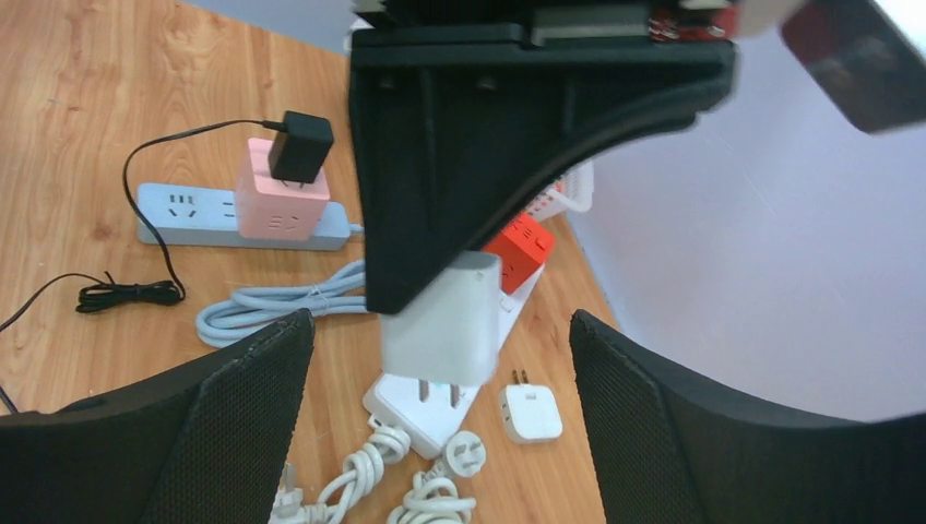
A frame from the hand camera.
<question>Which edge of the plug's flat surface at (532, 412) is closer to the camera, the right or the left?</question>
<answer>left</answer>
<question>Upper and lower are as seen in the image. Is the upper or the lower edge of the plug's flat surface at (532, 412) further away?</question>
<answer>upper</answer>
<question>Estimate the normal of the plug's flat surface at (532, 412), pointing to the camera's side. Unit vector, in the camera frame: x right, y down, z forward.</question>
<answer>[0.51, -0.56, -0.66]</answer>
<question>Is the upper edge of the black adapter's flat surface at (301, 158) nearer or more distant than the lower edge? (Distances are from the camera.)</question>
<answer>nearer</answer>
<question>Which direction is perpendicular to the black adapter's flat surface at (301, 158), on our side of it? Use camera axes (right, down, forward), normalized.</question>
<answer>[0.25, 0.84, -0.49]</answer>
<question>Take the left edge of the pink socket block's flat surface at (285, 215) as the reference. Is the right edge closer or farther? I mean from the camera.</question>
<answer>farther</answer>
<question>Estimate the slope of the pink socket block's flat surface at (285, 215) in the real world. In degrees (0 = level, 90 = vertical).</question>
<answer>89 degrees</answer>
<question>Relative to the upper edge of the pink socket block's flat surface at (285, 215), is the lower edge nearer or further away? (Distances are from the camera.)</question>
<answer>further away</answer>
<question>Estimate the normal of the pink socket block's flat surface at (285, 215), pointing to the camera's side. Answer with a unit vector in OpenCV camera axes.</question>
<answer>[0.33, 0.83, -0.44]</answer>
